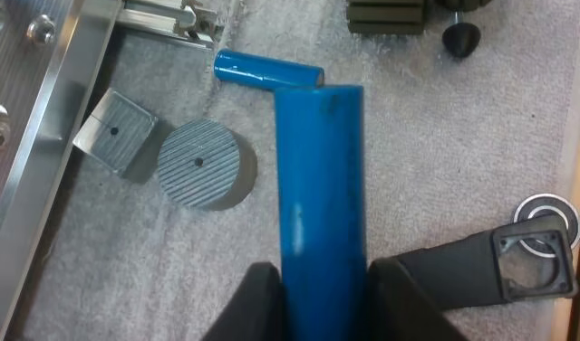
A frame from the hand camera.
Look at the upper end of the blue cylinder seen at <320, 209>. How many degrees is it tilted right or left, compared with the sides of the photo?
left by 1 degree

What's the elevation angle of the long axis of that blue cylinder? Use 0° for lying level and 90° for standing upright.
19 degrees

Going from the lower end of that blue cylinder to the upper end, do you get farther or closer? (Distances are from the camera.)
closer

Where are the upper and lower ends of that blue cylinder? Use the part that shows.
<319, 86> and <323, 340>

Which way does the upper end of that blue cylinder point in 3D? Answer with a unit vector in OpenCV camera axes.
x=-0.02, y=-0.98, z=-0.19

